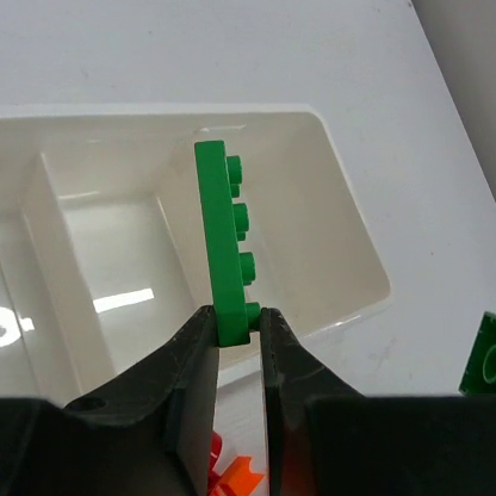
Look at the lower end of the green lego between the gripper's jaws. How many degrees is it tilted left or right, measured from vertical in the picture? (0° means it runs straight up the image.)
right by 6 degrees
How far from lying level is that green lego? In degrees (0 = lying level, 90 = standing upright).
8 degrees
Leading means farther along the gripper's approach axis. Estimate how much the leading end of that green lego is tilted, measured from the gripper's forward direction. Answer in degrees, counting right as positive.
-8
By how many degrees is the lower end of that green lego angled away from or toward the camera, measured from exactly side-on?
toward by 11 degrees
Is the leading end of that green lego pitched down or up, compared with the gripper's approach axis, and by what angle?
up by 32 degrees
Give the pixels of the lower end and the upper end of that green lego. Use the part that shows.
(237, 345) and (214, 140)
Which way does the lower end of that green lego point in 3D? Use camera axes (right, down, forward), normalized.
x=0.11, y=0.98, z=-0.17
